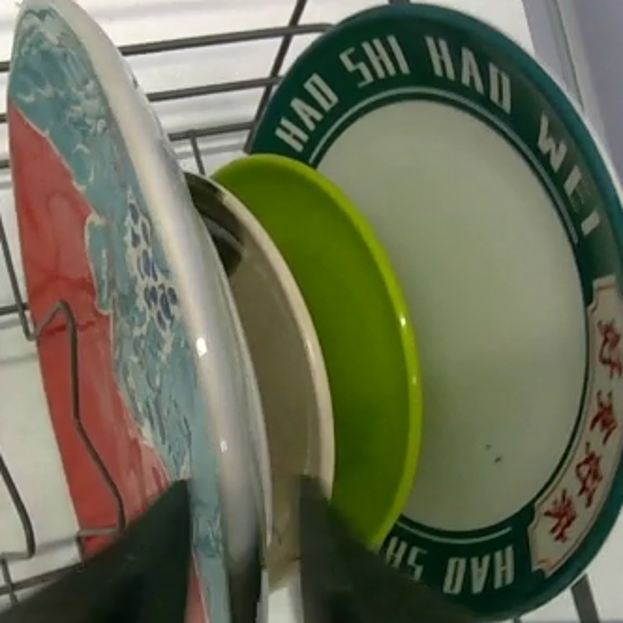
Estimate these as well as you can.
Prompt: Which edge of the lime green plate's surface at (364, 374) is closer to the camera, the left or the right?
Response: The right edge

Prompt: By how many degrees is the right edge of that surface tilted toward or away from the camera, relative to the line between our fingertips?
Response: 51 degrees toward the camera

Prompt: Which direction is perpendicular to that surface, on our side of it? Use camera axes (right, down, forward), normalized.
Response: x=-0.75, y=0.07, z=-0.66

